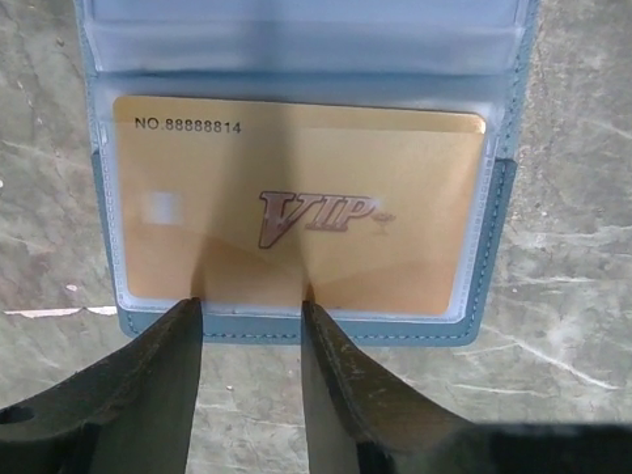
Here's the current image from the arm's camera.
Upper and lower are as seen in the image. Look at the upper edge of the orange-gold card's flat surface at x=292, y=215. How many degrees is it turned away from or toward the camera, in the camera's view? Toward by 25°.
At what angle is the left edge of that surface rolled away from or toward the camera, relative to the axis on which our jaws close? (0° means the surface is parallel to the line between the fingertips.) Away by 2°.
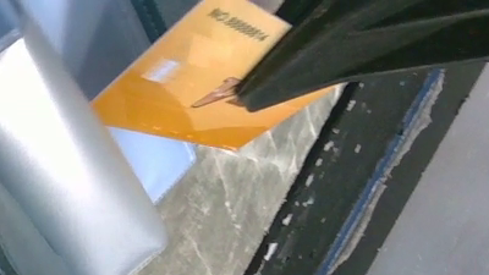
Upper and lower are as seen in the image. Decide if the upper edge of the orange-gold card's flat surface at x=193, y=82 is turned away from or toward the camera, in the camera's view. Toward.
